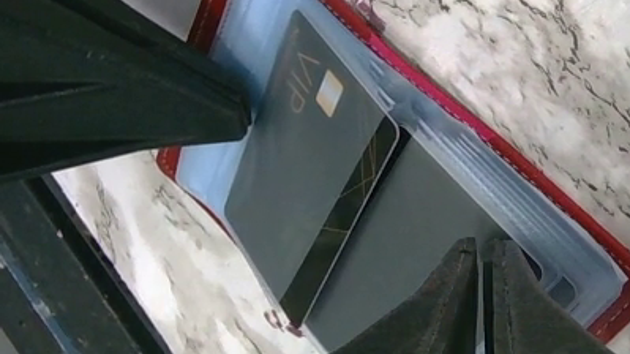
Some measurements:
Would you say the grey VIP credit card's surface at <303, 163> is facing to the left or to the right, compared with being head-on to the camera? Left
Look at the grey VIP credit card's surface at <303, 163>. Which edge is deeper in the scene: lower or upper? Lower
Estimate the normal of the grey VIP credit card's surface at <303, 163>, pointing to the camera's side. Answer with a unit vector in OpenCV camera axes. [-0.78, 0.17, -0.61]
